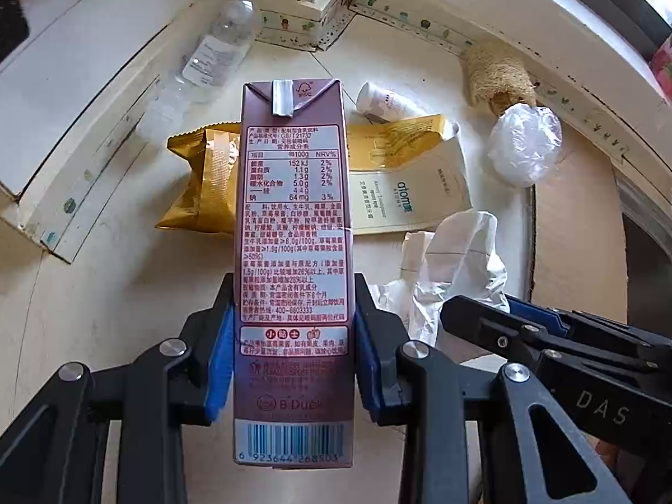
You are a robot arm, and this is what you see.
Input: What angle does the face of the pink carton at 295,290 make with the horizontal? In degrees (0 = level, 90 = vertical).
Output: 11°
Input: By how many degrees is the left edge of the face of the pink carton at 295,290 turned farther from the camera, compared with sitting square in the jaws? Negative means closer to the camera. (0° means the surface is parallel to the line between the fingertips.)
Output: 3
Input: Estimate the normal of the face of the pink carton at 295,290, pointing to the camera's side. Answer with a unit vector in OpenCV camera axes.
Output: (0.10, -0.18, -0.98)
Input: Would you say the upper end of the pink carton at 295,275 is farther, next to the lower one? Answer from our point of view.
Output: yes
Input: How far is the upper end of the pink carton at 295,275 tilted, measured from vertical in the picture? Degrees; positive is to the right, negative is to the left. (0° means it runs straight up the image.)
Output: 0
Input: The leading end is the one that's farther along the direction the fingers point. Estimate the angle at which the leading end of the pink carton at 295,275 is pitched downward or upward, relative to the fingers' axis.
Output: 56° up
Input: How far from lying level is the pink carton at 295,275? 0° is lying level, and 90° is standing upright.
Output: 8°
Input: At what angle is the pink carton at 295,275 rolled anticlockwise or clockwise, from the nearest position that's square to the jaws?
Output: 0°
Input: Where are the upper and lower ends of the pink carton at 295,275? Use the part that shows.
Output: 293,79 and 296,468
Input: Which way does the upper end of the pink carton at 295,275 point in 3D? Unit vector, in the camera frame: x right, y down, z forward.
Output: (-0.04, -0.98, 0.17)
